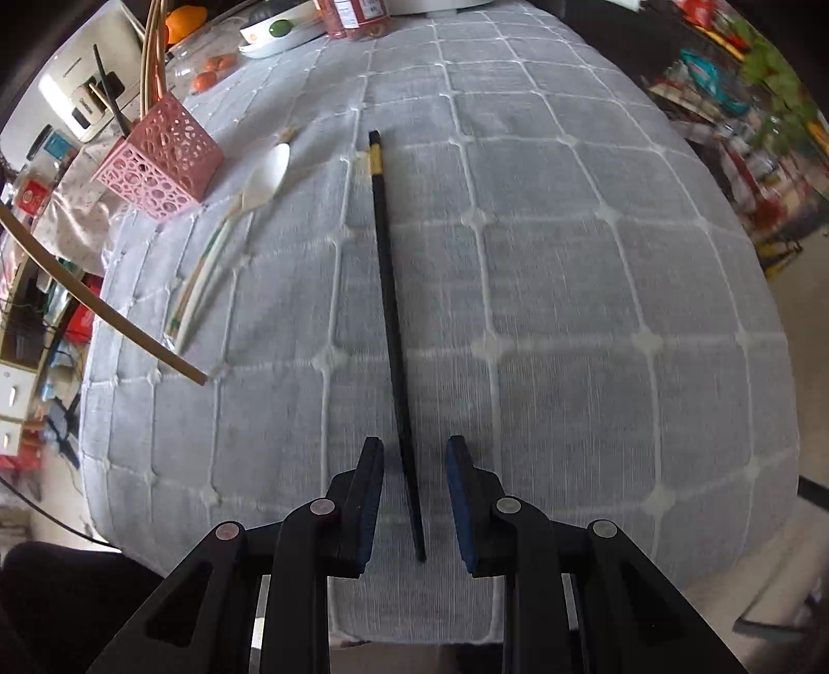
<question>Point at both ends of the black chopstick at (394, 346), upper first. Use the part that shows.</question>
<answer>(374, 130) and (422, 562)</answer>
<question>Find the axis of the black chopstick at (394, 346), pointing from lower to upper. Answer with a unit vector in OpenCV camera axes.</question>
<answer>x=-0.12, y=-0.94, z=0.32</answer>
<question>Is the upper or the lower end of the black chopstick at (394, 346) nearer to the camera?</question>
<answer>Lower.</answer>
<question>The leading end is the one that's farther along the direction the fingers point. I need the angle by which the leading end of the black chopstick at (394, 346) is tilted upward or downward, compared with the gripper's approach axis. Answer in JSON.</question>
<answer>{"direction": "up", "degrees": 61}</answer>
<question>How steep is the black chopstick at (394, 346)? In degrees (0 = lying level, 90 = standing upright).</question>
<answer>1 degree.</answer>
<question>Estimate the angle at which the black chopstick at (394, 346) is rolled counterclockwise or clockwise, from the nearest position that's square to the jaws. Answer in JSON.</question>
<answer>{"direction": "CCW", "degrees": 8}</answer>
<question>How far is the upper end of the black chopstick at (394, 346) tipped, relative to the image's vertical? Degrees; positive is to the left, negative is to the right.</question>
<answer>6</answer>
